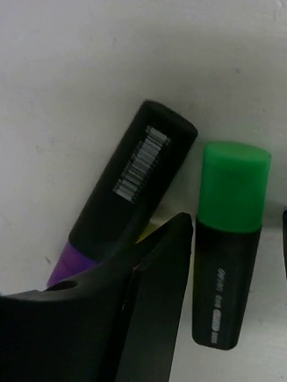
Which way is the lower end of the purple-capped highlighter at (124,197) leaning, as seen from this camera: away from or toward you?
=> Away from me.
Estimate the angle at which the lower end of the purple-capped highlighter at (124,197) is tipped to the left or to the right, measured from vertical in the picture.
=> 32 deg to the left.
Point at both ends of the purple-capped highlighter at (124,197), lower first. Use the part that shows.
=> (64,292) and (177,113)
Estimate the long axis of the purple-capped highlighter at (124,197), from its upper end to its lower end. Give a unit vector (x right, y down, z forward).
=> [-0.46, 0.74, 0.49]
